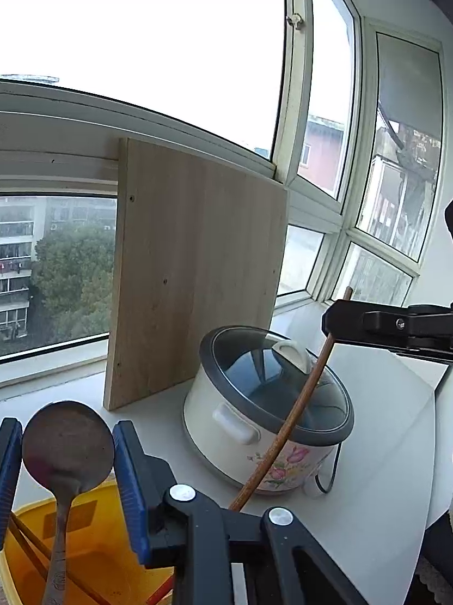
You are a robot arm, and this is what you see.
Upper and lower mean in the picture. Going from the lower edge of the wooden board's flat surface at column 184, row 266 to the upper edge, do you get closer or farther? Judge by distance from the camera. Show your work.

Normal (right, down, forward): x=0.82, y=0.29, z=-0.49
Result: Closer

